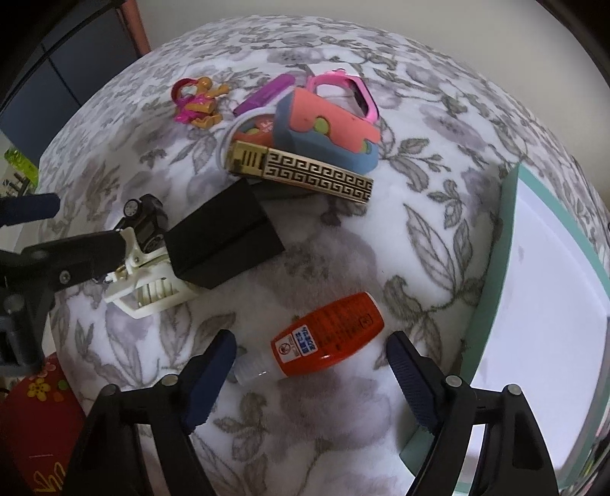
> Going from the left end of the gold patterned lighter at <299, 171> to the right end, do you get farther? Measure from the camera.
yes
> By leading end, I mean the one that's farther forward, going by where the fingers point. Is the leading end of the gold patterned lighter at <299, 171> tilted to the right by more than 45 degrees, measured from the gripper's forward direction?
yes
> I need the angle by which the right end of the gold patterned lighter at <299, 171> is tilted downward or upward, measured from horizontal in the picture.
14 degrees down
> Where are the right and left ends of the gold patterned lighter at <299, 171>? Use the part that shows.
<371, 192> and <226, 156>
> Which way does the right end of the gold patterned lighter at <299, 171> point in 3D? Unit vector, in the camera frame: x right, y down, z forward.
[0.89, 0.10, 0.44]
